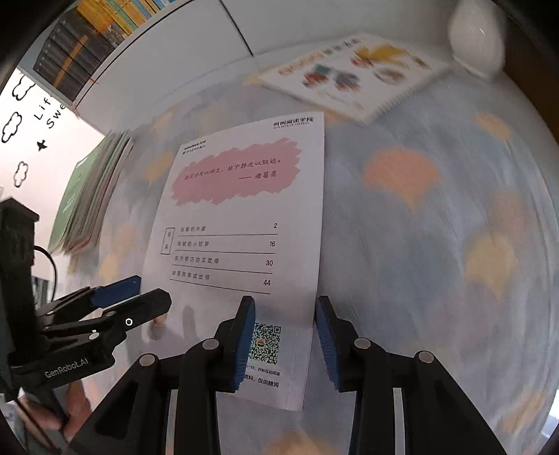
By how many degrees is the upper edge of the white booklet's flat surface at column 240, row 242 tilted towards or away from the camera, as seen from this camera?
20° away from the camera
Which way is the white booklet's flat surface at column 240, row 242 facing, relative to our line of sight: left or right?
Left
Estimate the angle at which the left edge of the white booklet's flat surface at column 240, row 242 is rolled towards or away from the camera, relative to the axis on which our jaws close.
18° away from the camera
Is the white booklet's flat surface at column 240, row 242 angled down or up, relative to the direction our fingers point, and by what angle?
34° up
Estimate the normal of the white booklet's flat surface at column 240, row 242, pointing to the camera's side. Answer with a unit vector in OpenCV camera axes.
(-0.32, -0.37, -0.87)
